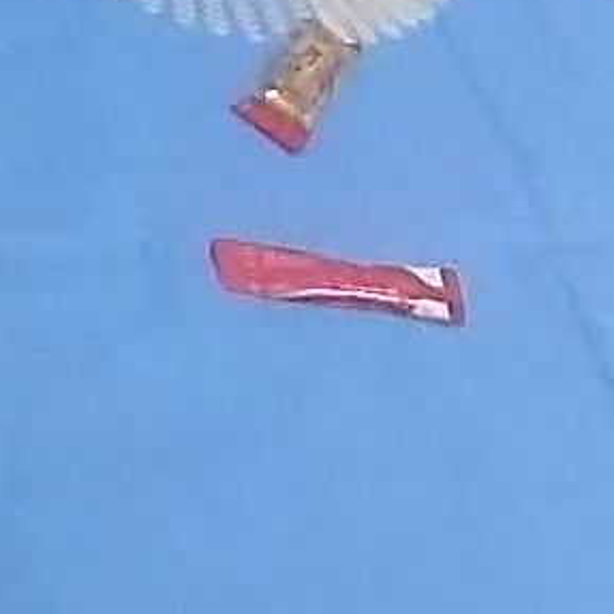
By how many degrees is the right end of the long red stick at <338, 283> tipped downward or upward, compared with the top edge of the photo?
down by 7°
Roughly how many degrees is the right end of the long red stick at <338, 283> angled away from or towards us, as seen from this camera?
away by 23°
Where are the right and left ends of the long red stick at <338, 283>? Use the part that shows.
<469, 301> and <206, 267>
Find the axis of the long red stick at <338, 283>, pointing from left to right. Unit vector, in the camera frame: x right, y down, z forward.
[0.93, 0.10, 0.36]
